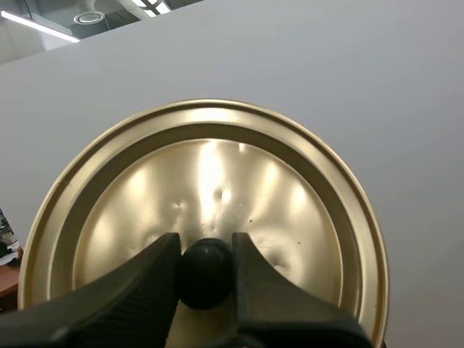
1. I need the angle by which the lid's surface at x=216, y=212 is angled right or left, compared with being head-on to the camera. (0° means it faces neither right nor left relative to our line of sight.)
4 degrees left
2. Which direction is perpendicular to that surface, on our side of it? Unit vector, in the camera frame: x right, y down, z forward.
x=-0.02, y=-0.19, z=-0.98
